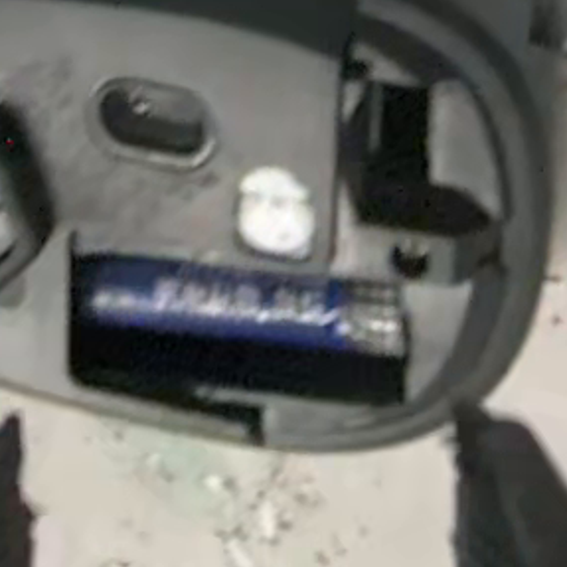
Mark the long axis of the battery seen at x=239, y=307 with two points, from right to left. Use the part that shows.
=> x=408, y=325 and x=73, y=288
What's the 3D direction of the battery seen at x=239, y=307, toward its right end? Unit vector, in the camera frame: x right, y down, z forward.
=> (0.99, 0.08, -0.14)
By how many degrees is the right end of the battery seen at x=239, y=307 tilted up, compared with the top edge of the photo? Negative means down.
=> -6
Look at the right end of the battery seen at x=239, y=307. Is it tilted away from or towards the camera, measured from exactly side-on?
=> Towards
